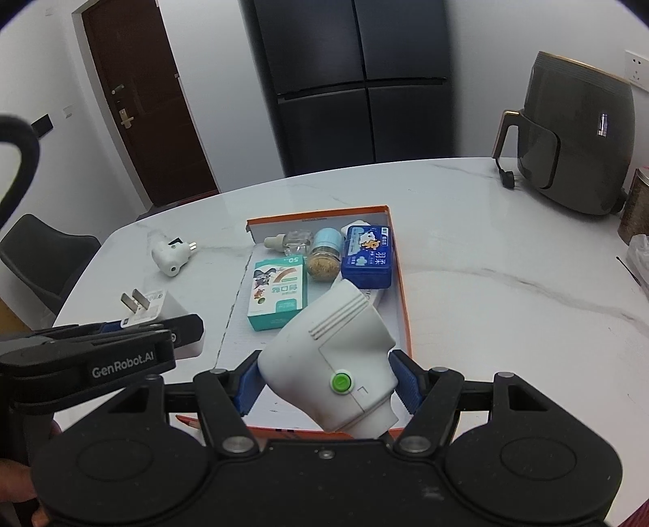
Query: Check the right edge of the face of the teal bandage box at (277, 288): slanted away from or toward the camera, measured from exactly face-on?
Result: toward the camera
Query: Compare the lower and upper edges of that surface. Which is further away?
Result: the upper edge
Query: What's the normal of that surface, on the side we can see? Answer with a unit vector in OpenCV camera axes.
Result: (-0.17, -0.73, -0.67)
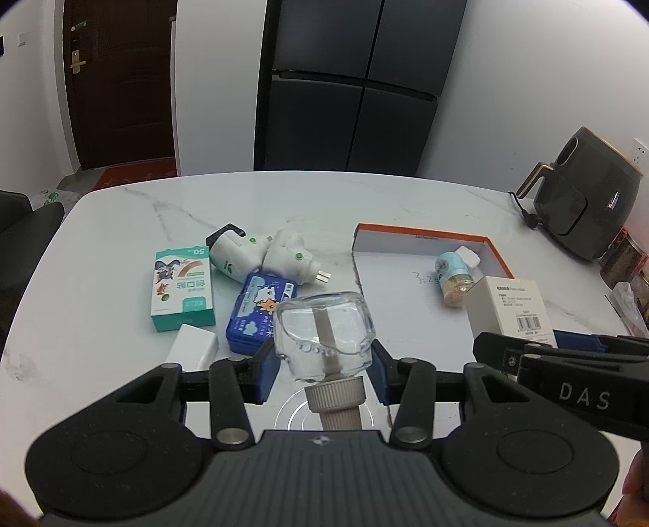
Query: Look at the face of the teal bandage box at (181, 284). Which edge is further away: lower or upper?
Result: the upper edge
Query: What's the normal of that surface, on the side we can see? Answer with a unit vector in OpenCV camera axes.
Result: (0.16, -0.71, -0.69)
